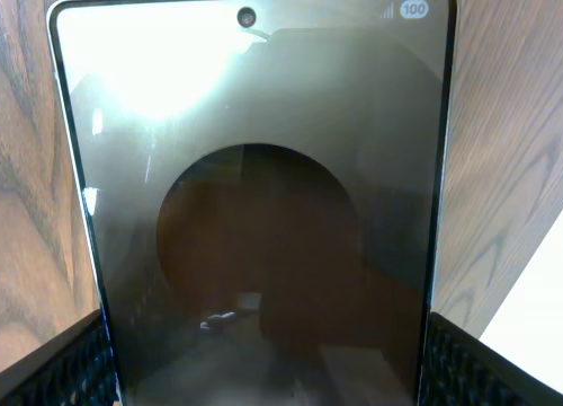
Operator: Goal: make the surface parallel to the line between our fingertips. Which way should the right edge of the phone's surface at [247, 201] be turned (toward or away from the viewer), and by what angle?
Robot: Turn it away from the viewer by 1°
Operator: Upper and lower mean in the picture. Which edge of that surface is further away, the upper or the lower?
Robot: Lower
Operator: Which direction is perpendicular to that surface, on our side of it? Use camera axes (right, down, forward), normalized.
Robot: (-0.01, 0.30, -0.95)
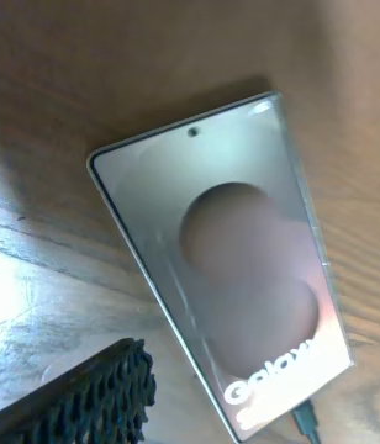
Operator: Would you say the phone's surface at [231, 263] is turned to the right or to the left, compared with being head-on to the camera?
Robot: Right
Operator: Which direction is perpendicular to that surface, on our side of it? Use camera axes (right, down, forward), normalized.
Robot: (0.24, 0.26, -0.94)
